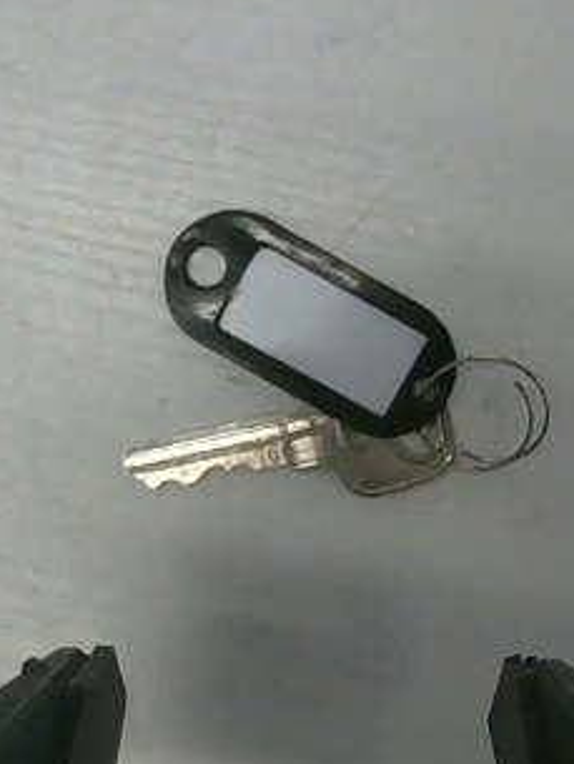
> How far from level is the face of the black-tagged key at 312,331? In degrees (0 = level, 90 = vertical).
2°
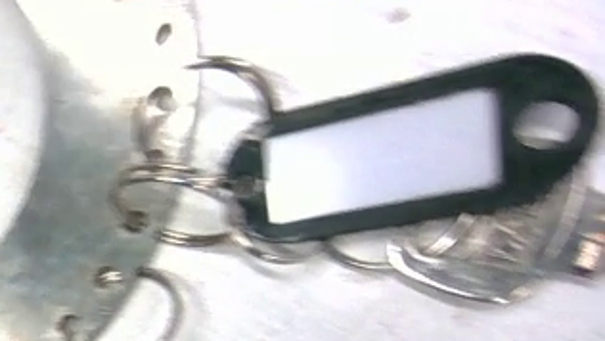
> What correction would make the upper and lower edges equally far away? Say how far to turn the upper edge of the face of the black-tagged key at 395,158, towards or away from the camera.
turn it towards the camera by 6°
